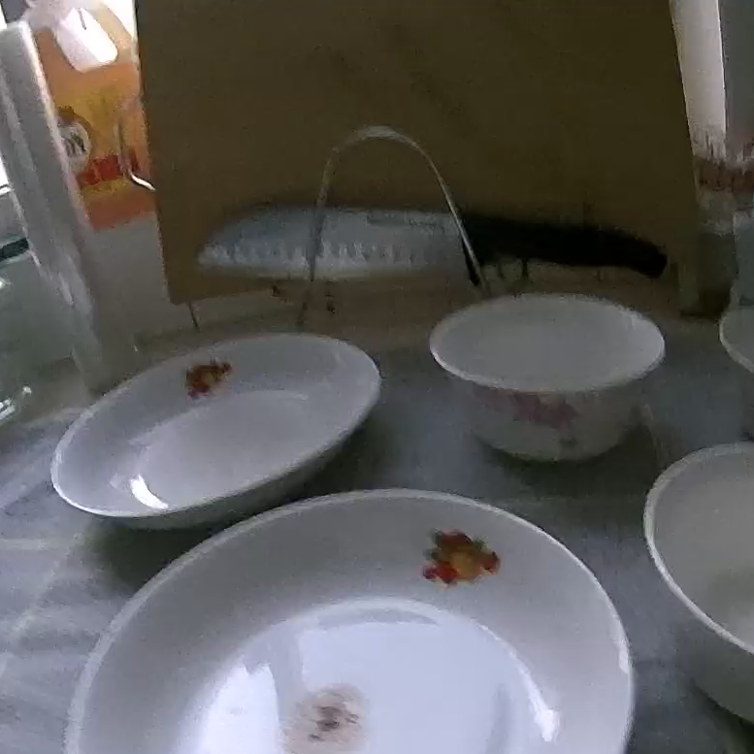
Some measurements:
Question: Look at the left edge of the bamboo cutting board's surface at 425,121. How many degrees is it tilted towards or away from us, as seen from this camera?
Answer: away from us by 3°

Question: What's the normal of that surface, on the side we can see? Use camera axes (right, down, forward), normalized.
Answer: [-0.12, 0.15, -0.98]

